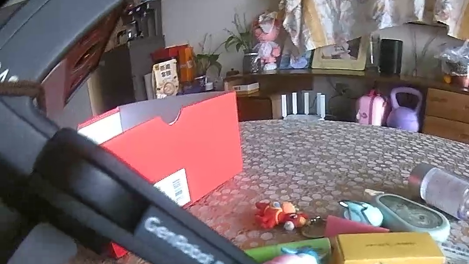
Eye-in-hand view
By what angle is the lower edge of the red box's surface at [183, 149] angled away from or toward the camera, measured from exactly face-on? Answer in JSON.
{"direction": "away", "degrees": 4}
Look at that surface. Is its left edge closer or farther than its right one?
Closer
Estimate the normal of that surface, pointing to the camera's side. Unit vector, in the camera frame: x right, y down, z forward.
x=0.76, y=0.06, z=-0.65
